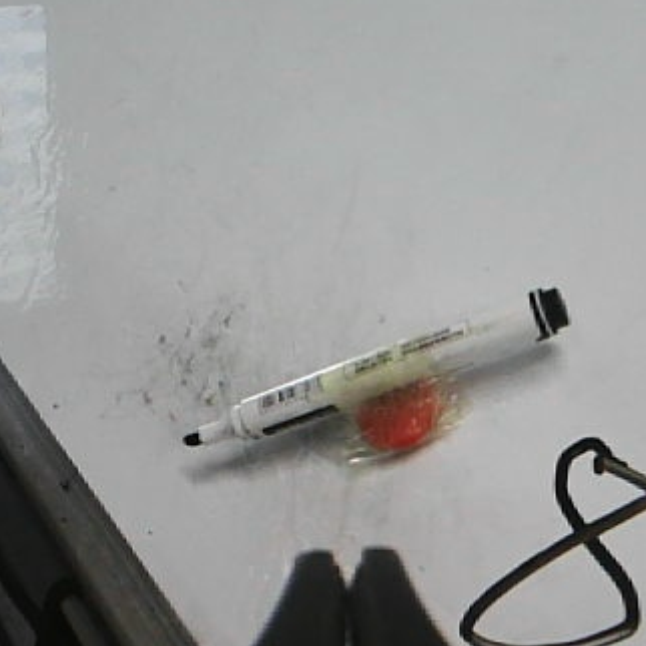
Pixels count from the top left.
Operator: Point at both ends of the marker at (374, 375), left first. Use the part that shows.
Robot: (183, 440) and (566, 310)
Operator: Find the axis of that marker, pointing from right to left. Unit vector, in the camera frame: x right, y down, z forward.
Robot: (-0.90, 0.33, 0.28)
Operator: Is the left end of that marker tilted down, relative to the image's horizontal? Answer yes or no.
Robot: yes
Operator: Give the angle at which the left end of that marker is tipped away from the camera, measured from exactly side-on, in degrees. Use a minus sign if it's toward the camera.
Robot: 15
